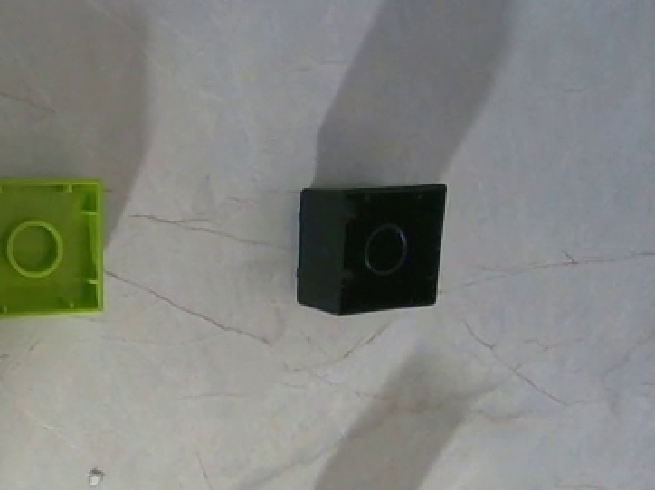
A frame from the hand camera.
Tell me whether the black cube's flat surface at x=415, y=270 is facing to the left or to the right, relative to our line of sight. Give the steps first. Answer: Normal (right, down, forward): x=0.56, y=0.11, z=-0.82
Result: to the right
